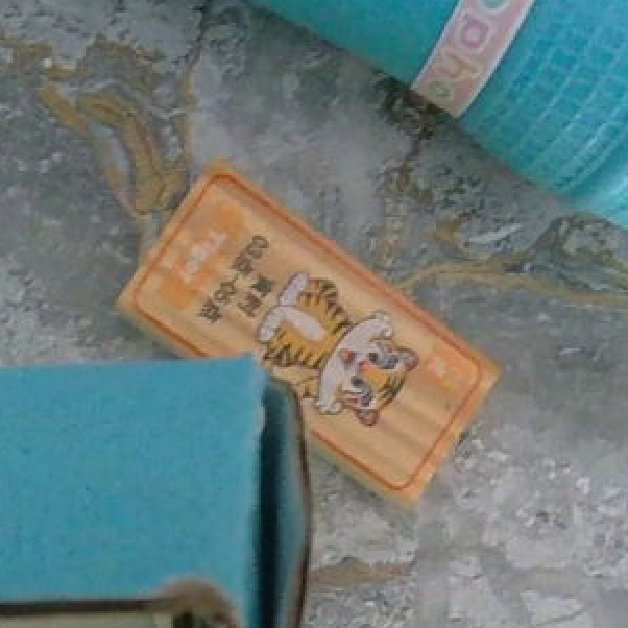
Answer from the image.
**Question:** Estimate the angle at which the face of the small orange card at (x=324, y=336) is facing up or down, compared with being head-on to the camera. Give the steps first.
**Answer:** Normal (right, down, forward): (0.18, -0.11, -0.98)
Result: 5 degrees up

